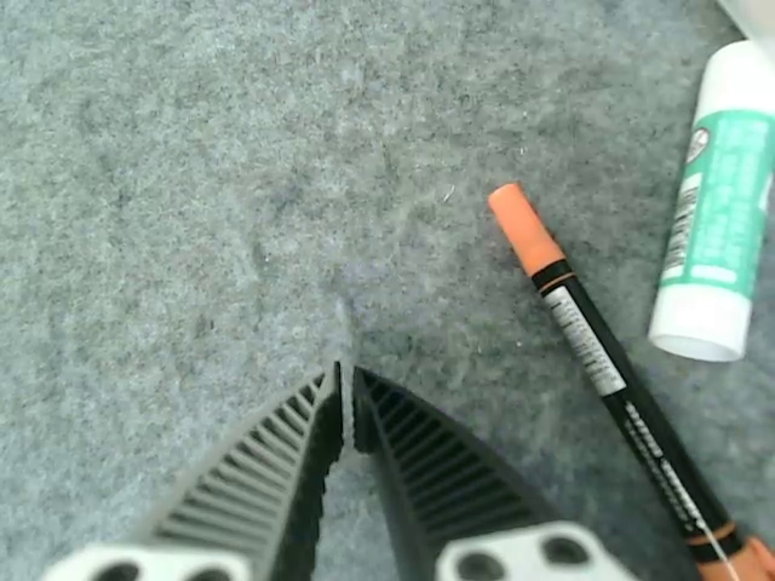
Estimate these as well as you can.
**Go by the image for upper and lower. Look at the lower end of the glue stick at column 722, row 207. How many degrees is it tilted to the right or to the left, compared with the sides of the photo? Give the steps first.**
Ends: lower column 694, row 358; upper column 750, row 41
Result: 10 deg to the left

